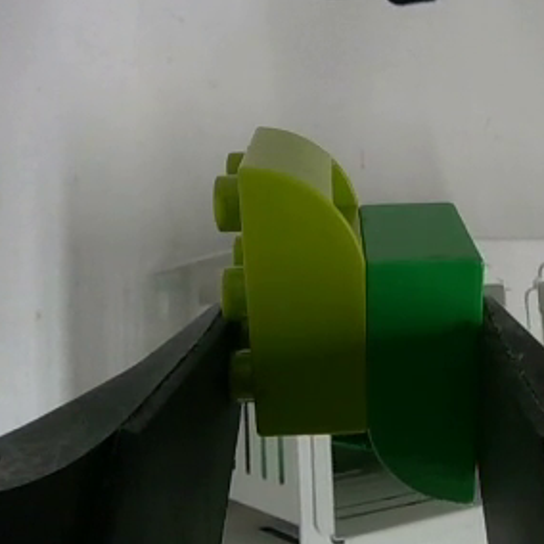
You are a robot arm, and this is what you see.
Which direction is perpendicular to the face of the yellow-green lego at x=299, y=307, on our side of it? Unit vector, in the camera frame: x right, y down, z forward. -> [-0.05, 0.35, -0.94]
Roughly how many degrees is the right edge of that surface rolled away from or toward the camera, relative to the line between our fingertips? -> 5 deg away
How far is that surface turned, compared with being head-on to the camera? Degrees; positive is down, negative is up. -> 23
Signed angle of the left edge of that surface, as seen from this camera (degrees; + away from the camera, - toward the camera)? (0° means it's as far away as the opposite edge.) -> 1
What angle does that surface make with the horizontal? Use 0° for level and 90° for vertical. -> 39 deg
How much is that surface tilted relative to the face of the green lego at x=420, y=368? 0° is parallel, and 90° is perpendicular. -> 2 deg
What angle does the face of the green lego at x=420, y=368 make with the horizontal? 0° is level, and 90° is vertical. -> 41 deg
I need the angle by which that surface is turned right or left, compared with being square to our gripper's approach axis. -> 4 deg right
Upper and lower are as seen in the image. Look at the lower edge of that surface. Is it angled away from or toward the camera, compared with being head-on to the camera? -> away
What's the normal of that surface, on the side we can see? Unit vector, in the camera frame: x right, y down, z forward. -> [-0.08, 0.35, -0.93]
